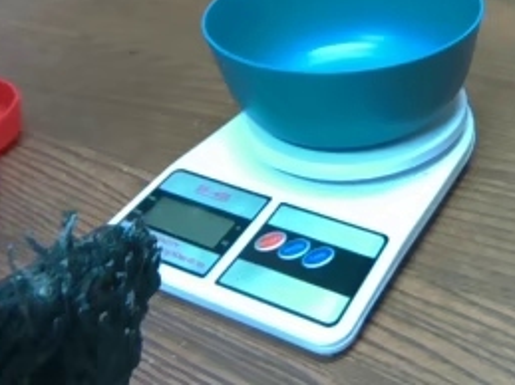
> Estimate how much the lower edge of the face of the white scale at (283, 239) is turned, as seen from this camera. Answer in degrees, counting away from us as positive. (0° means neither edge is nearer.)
-43
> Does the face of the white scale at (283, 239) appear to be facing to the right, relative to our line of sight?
No
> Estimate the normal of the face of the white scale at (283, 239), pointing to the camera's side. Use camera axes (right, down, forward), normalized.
x=-0.21, y=-0.71, z=-0.67
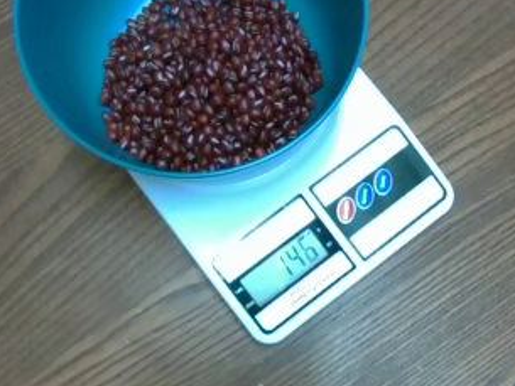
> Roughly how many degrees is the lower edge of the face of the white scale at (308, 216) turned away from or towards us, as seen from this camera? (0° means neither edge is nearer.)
Towards us by 7°
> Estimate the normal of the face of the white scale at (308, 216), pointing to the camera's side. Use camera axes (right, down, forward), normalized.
x=0.01, y=-0.17, z=-0.99
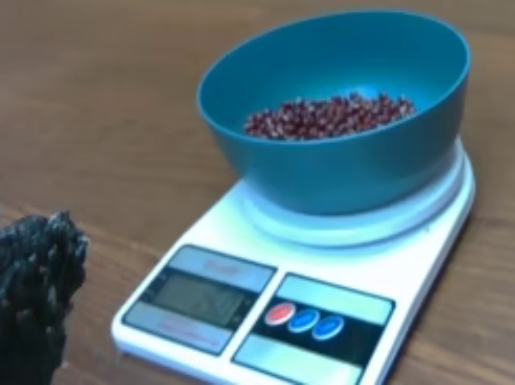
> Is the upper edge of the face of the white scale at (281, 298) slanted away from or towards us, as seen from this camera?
Away from us
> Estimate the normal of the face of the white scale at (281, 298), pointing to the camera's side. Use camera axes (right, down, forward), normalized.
x=-0.27, y=-0.73, z=-0.63
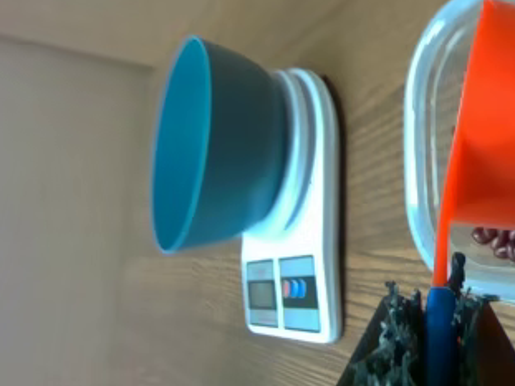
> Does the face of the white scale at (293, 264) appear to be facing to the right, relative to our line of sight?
No
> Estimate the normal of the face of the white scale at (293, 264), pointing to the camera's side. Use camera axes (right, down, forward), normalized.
x=-0.93, y=-0.01, z=-0.37
